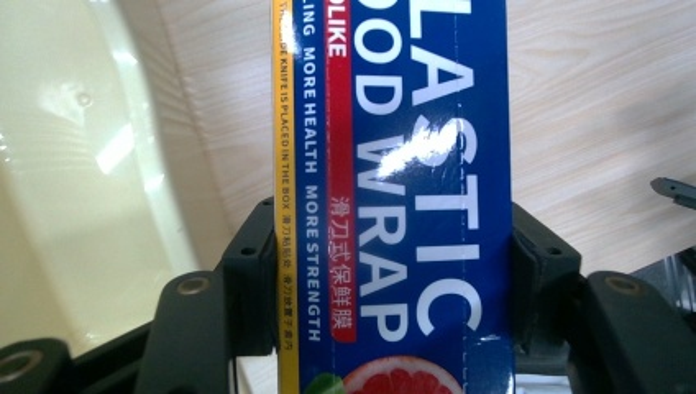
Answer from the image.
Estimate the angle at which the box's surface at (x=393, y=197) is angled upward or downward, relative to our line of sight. 3 degrees up
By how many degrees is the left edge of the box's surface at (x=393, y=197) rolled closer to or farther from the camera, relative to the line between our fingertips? 4 degrees closer
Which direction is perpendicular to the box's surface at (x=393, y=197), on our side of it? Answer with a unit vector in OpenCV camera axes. (0.07, -0.06, -1.00)
